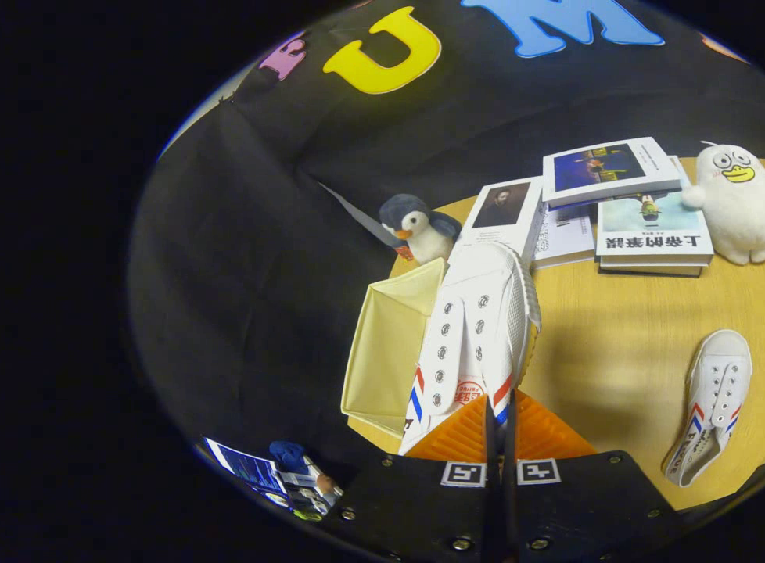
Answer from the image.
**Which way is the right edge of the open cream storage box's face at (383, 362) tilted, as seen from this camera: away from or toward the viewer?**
away

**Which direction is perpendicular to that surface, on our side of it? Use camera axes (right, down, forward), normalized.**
(0.57, -0.26, -0.78)

